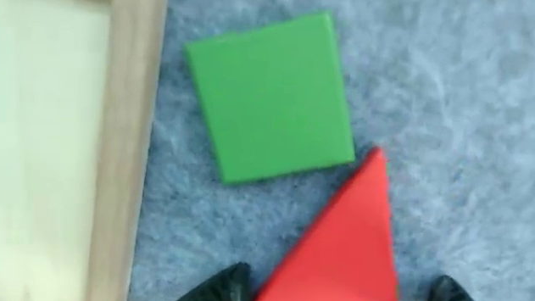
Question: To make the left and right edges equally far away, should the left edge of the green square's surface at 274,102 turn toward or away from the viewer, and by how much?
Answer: turn it toward the viewer by 3 degrees

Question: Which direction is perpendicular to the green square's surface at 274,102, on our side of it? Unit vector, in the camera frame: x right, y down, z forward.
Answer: x=-0.07, y=0.17, z=-0.98

